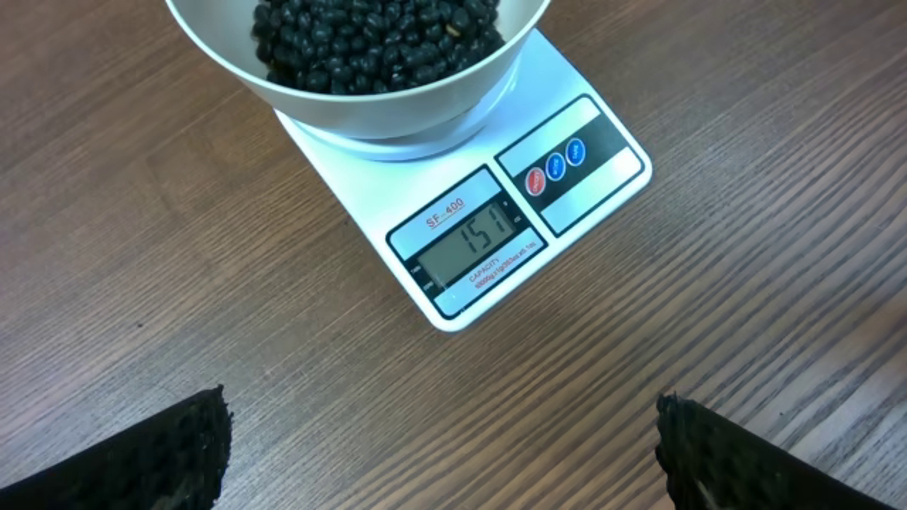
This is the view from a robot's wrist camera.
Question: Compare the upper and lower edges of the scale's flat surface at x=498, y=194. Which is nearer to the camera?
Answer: the lower edge

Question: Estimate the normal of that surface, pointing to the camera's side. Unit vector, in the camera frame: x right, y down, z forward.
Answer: (0.07, -0.16, -0.99)

